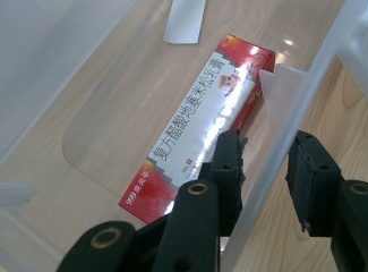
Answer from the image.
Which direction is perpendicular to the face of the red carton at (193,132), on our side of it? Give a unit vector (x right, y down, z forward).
[-0.32, -0.28, -0.90]
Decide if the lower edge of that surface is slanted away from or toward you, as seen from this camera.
toward
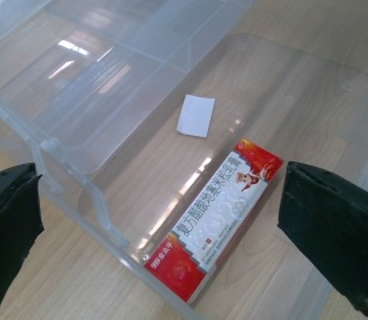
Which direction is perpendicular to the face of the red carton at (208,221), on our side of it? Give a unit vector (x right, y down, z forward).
[0.05, -0.47, -0.88]
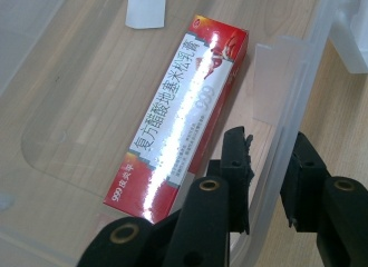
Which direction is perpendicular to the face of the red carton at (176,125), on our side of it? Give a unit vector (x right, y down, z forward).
[-0.19, -0.23, -0.95]
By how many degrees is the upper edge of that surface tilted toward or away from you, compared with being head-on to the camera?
away by 16°
